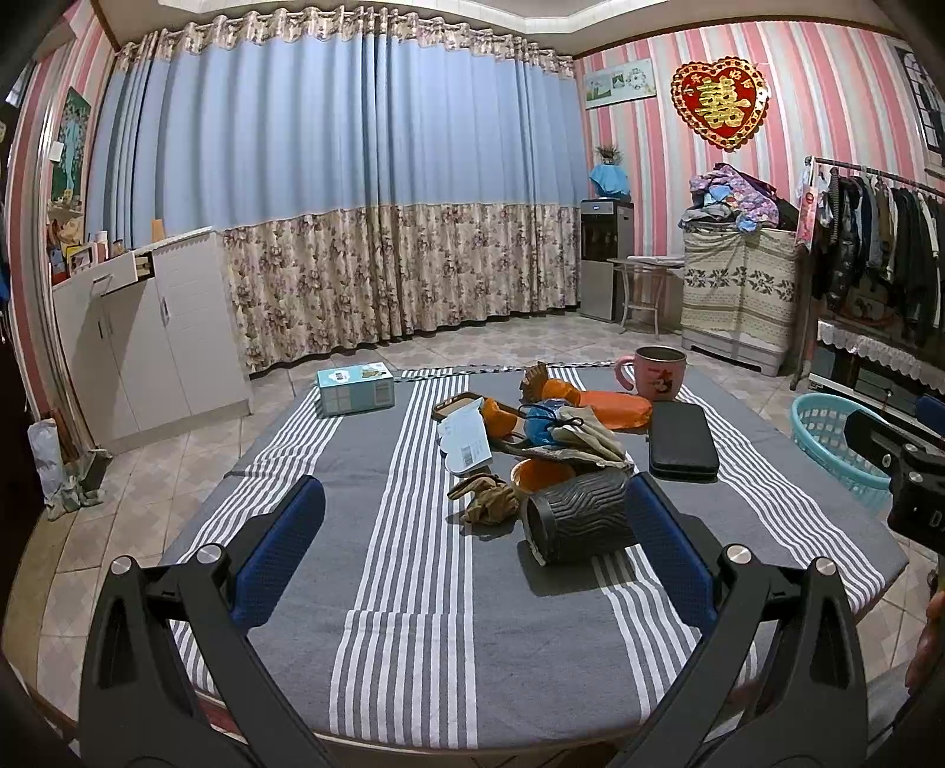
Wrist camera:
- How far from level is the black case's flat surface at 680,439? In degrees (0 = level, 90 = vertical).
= 4 degrees
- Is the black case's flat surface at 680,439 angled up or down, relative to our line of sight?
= up
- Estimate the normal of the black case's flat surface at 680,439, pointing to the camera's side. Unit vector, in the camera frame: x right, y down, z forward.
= (-0.07, -0.91, -0.40)
